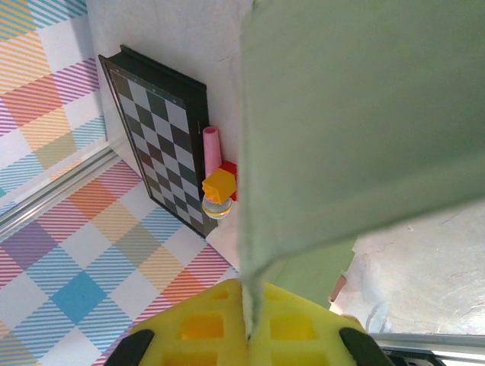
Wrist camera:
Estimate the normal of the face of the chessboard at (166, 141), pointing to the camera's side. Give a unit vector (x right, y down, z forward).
x=-0.61, y=0.60, z=-0.51
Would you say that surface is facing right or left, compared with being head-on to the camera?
Left
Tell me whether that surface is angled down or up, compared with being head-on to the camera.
Down
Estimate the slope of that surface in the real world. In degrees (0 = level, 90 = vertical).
0°
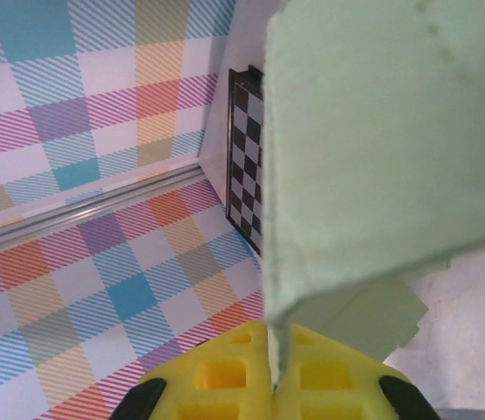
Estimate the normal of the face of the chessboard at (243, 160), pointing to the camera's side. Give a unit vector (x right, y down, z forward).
x=-0.83, y=0.36, z=-0.43
